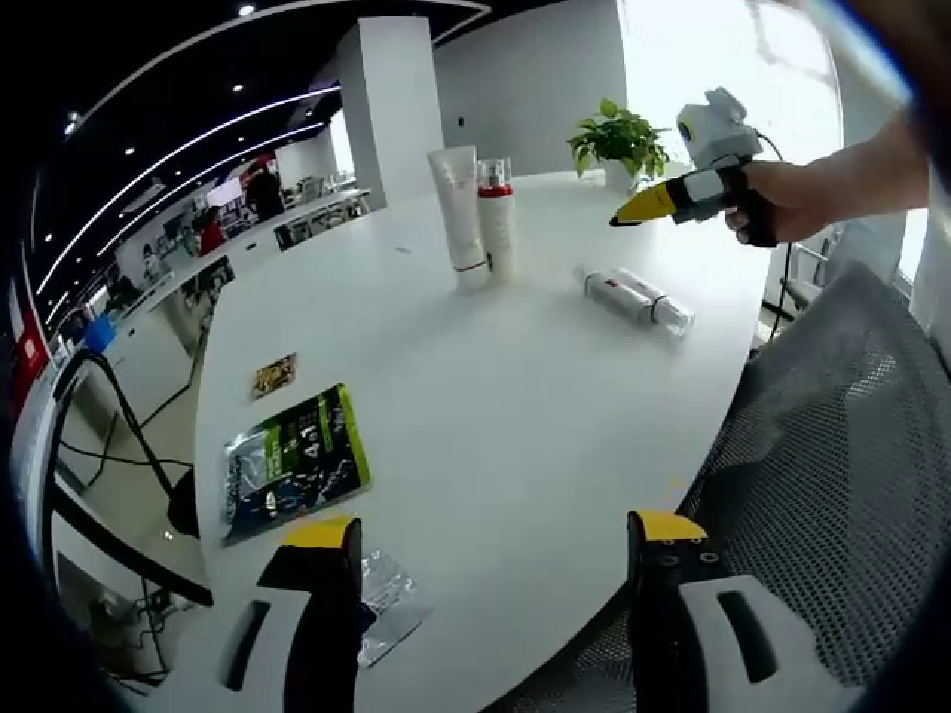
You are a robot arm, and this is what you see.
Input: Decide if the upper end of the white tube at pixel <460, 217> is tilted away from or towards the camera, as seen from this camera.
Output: Towards the camera.
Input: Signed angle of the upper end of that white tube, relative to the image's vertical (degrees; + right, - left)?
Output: -9
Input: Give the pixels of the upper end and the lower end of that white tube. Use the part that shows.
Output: <449, 148> and <472, 287>
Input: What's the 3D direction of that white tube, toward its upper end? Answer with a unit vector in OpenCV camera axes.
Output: (-0.15, -0.78, -0.60)
